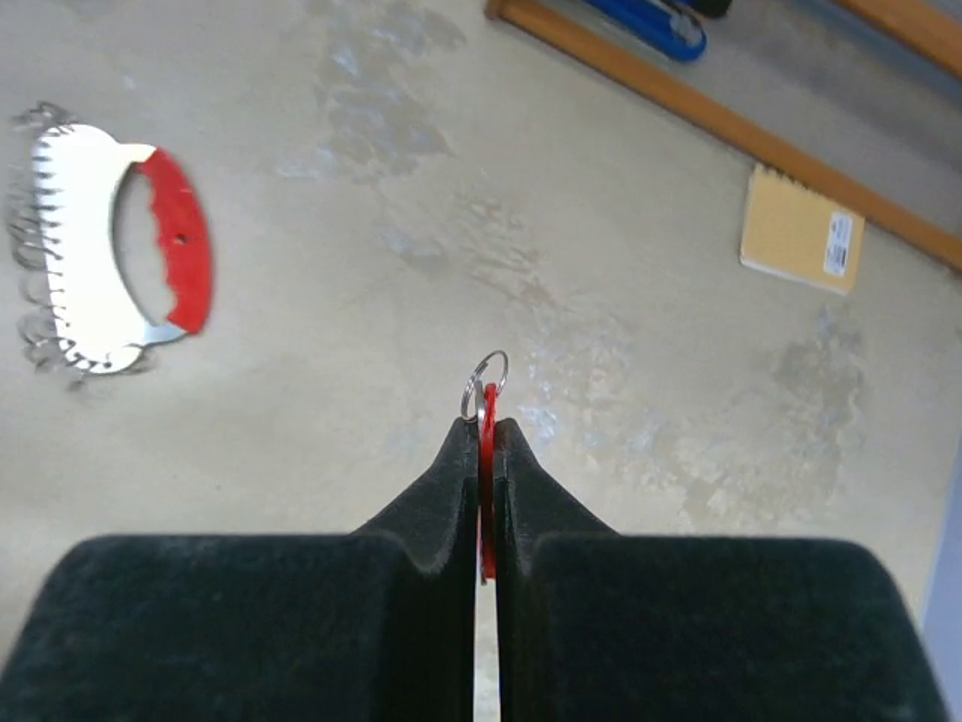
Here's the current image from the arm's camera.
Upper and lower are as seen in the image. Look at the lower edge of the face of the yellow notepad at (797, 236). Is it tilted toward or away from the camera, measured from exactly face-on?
Toward the camera
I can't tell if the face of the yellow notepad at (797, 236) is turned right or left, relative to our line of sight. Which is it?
Right
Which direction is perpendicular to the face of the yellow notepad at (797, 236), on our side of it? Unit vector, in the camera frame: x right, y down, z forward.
[0.15, -0.07, -0.99]
